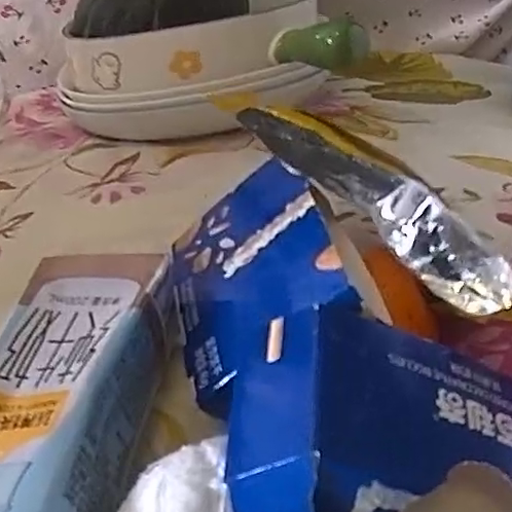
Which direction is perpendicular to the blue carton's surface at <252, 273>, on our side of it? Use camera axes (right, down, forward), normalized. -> [-0.66, -0.56, -0.50]
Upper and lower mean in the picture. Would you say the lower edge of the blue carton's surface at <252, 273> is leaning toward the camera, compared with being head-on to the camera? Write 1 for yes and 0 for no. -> 1
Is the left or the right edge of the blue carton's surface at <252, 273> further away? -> left
